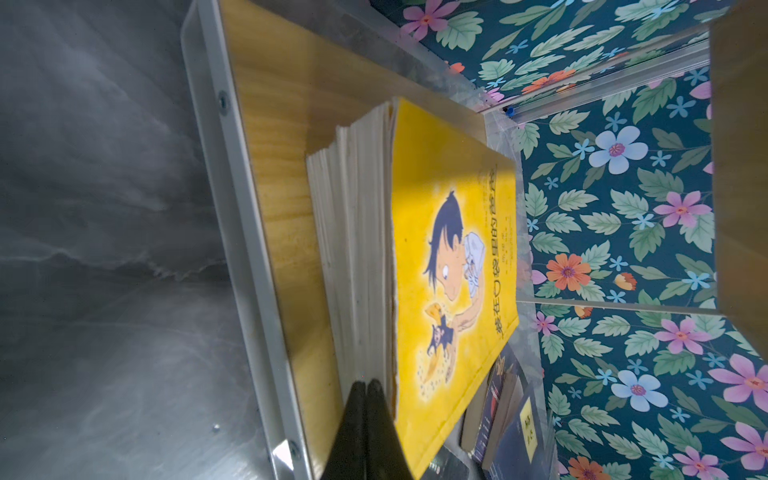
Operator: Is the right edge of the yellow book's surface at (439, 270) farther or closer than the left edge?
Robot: Farther.
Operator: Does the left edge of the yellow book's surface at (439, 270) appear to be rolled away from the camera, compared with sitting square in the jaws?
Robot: Nope.
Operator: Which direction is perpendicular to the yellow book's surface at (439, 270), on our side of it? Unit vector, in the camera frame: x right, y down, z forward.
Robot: x=0.81, y=0.03, z=-0.59
